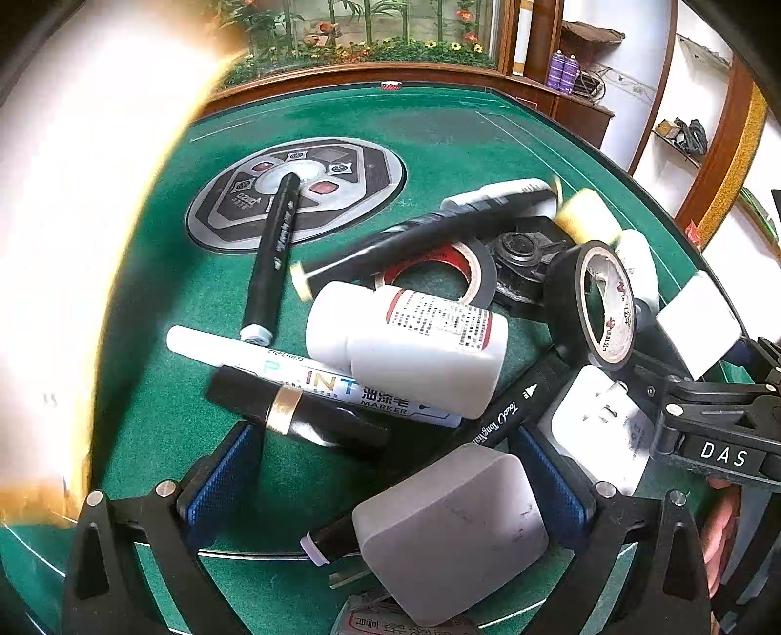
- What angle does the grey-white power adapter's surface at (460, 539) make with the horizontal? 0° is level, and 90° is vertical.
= 14 degrees.
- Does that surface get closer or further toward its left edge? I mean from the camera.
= Closer.
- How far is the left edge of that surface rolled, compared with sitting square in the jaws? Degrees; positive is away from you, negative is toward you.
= -6
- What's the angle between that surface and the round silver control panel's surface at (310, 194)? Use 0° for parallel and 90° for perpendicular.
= 14 degrees.
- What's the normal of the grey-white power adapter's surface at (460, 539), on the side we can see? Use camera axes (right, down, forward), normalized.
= x=0.14, y=-0.39, z=-0.91
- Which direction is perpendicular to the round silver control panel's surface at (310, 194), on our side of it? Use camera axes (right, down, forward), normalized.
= x=0.01, y=-0.58, z=-0.82
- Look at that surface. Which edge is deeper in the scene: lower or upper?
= Upper.
